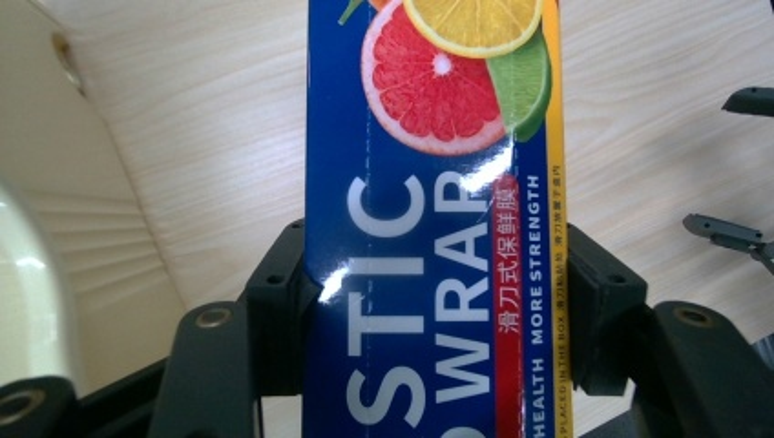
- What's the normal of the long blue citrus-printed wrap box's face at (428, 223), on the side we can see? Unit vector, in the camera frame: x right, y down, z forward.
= x=0.02, y=-0.09, z=-1.00
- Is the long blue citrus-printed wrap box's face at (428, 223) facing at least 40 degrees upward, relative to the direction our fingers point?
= No.
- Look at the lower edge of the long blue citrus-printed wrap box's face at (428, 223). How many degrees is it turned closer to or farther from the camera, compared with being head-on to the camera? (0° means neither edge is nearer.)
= Closer to the camera by 4 degrees.
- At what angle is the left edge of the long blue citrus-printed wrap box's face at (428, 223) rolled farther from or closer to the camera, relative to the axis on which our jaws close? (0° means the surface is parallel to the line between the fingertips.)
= Closer to the camera by 1 degree.
